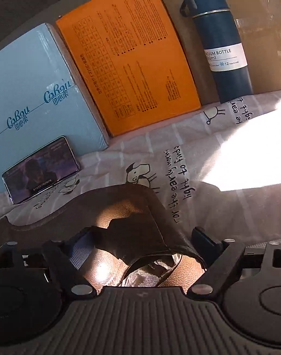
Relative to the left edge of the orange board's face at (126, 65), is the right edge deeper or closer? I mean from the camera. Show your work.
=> Normal (right, down, forward): [-0.11, 0.58, -0.81]
Result: closer
